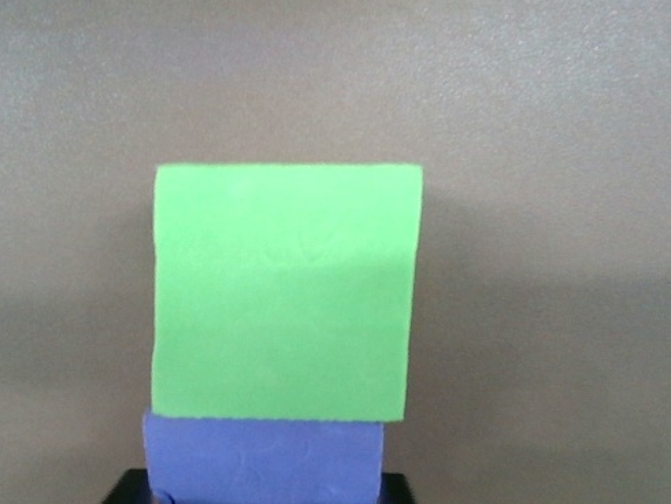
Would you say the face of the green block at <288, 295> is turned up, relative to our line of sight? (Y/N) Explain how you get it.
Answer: Normal (right, down, forward): [0.04, 0.13, -0.99]
Result: N
